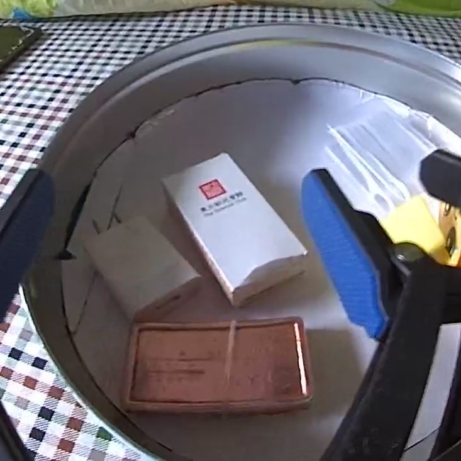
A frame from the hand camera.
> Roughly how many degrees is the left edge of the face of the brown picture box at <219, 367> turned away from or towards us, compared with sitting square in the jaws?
Away by 4 degrees.
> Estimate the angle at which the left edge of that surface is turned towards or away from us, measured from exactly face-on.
Towards by 2 degrees.
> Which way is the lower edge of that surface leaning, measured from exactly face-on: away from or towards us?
Towards.
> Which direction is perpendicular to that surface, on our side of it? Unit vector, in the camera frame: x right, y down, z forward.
x=0.05, y=-0.55, z=-0.84
